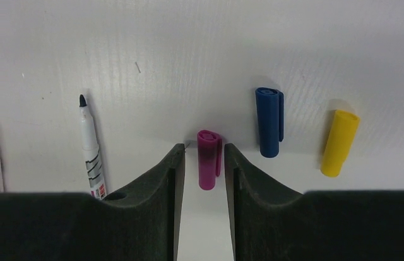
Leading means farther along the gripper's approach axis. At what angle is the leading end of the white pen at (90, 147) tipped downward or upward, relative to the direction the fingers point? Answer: Upward by 68 deg.
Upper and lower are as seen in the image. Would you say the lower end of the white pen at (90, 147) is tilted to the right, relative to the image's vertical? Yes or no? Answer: Yes.
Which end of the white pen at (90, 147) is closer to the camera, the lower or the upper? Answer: The upper end.
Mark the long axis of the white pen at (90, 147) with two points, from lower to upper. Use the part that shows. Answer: (99, 199) and (81, 94)
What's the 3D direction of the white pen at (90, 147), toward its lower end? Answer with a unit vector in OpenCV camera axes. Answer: (-0.08, 0.85, 0.51)
